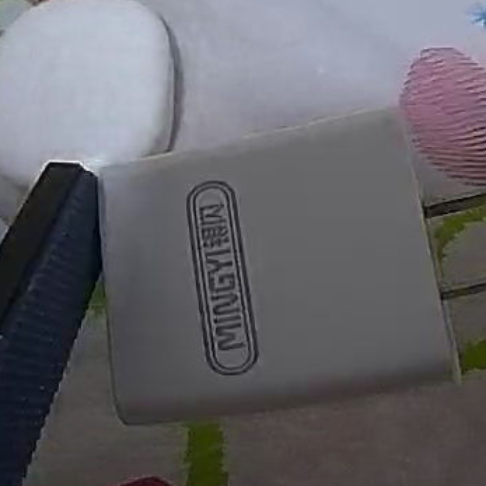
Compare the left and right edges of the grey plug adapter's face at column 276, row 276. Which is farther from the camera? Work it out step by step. Normal (right, down, forward): x=-0.25, y=-0.26, z=-0.93
Result: The left edge
